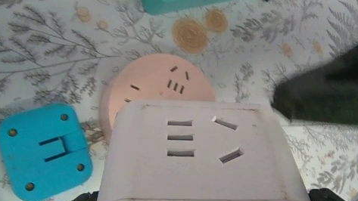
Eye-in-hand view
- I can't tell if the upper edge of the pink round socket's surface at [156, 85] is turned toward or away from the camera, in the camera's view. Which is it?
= away
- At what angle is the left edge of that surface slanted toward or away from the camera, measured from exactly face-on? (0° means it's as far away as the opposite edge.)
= toward by 23°
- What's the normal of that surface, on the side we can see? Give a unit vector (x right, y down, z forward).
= (0.44, -0.18, -0.88)
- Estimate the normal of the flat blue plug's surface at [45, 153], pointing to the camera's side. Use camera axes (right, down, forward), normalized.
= (0.47, -0.17, -0.87)
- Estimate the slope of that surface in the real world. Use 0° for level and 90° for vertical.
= 2°
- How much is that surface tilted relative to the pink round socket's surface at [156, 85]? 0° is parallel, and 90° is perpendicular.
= 2°
